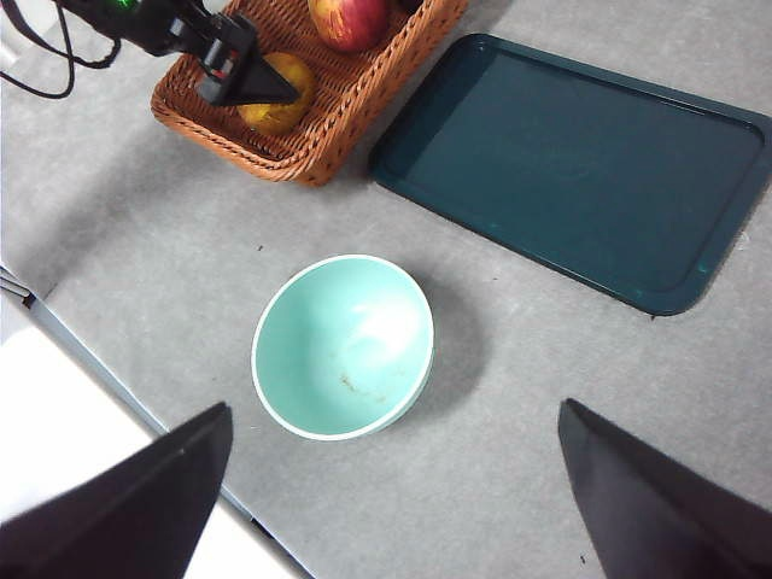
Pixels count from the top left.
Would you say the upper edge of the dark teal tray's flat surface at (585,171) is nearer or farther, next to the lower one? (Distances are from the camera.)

Farther

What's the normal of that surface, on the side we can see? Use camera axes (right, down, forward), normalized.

x=-0.29, y=-0.39, z=-0.87

